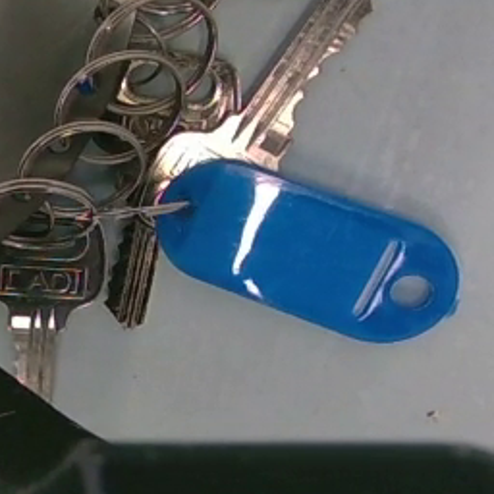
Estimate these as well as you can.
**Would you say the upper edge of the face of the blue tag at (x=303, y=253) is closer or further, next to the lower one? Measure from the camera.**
closer

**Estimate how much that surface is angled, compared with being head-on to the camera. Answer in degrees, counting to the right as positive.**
9

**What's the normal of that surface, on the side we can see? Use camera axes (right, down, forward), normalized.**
[0.09, 0.24, -0.96]

